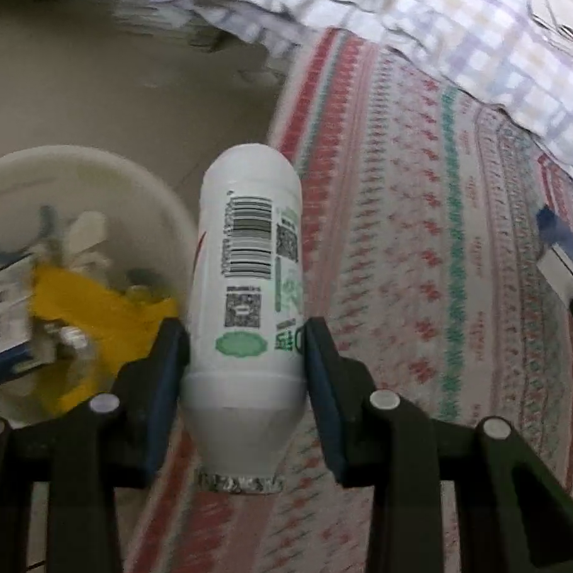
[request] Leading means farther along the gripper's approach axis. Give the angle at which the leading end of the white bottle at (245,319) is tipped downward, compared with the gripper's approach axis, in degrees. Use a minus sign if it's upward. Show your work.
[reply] Ends: upper (254,144); lower (235,492)
Axis, lower to upper (right, down, forward): (0.00, -0.92, 0.38)
Fingers: (-0.12, -0.39, 0.91)
Result: -45
